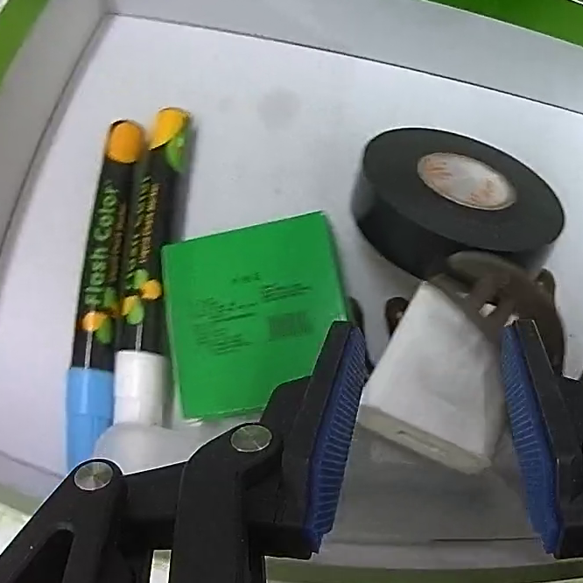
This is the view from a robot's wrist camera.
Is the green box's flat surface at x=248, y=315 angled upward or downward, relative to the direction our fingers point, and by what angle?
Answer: 37 degrees up
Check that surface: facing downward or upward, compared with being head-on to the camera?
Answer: up
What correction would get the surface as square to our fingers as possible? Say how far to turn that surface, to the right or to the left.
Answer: turn it 2 degrees left
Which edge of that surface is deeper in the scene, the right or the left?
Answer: left
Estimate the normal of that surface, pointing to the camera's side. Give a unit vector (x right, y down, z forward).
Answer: (-0.22, -0.21, -0.95)
